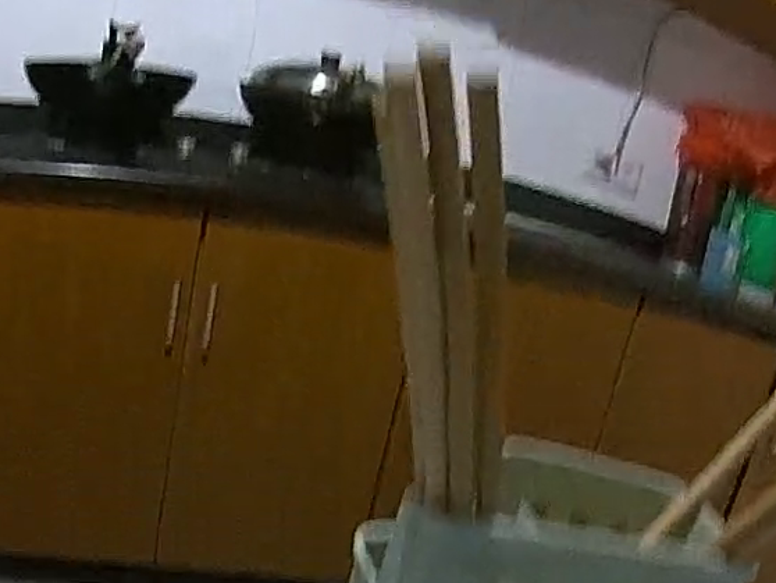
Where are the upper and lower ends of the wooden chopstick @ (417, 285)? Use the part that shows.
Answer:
(390, 66) and (433, 508)
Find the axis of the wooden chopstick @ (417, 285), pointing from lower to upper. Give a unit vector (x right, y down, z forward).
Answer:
(-0.09, -0.88, -0.46)
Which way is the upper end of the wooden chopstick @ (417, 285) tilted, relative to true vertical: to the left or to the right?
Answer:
to the left
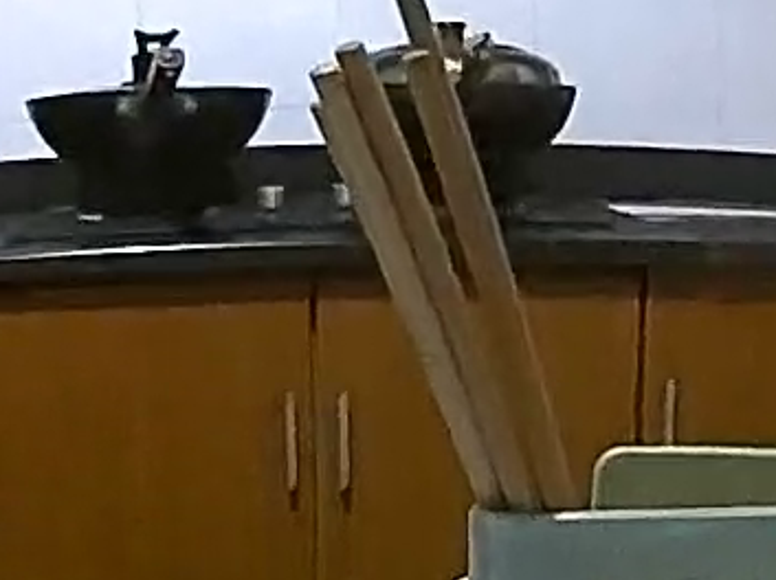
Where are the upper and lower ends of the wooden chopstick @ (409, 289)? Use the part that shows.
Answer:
(317, 71) and (495, 511)
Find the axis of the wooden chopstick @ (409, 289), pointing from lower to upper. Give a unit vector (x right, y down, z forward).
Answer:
(-0.34, -0.84, -0.42)
